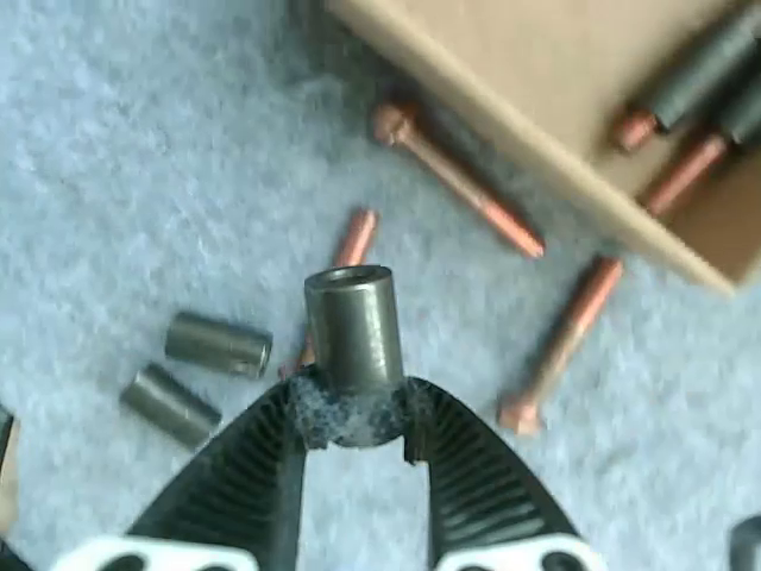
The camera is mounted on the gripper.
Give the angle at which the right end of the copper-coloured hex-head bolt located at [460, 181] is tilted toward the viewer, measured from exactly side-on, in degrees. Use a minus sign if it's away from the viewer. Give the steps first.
Ends: right [541, 255]; left [378, 107]
Axis, left to right (right, down, forward): x=0.76, y=0.59, z=0.27
Result: -16
